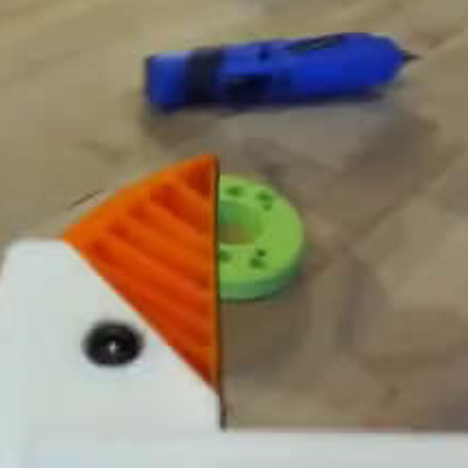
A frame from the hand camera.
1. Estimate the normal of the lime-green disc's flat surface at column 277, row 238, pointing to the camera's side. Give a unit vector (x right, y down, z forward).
(0.14, -0.71, -0.69)
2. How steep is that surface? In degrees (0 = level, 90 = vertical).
1°.
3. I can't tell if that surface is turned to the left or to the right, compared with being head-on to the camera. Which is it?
Right.
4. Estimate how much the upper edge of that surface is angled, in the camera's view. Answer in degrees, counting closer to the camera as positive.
-46
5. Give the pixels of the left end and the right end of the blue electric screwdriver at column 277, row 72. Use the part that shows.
column 145, row 84 and column 412, row 61
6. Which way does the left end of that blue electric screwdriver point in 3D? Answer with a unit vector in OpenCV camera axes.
(-0.96, 0.13, -0.26)
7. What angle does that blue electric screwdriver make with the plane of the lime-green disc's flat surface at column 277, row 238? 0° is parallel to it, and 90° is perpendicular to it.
3°.
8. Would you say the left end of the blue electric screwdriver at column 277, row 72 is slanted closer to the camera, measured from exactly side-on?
Yes.
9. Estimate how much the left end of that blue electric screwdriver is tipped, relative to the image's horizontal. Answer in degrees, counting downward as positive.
5
